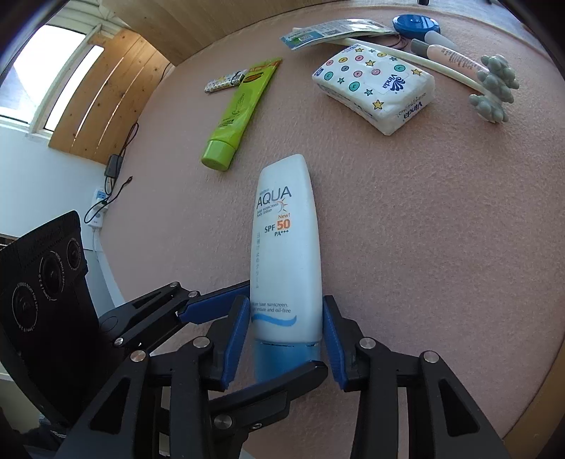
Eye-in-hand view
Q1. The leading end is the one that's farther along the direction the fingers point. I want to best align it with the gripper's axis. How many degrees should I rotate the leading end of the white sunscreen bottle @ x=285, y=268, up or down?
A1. turn it 61° down

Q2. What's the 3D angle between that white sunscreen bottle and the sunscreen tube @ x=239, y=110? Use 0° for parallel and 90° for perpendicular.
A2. 18°

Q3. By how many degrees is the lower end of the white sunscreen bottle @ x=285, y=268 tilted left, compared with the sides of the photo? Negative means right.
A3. -2

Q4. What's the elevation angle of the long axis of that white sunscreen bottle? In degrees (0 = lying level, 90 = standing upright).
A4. 4°

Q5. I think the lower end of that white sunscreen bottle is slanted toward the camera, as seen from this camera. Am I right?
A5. yes

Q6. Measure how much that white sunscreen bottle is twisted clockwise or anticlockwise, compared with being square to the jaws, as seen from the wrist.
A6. 2° anticlockwise

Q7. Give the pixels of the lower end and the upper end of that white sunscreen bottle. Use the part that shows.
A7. x=288, y=381 and x=282, y=154

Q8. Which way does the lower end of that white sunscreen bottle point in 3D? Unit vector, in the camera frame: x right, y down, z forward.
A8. x=0.02, y=0.95, z=-0.32

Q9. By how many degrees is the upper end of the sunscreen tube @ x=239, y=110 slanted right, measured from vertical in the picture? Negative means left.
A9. 27

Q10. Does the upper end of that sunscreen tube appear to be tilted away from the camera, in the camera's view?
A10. yes

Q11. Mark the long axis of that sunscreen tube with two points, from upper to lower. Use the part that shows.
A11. x=271, y=55 and x=213, y=169

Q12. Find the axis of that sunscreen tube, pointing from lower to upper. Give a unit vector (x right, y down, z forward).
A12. x=0.26, y=-0.95, z=0.18

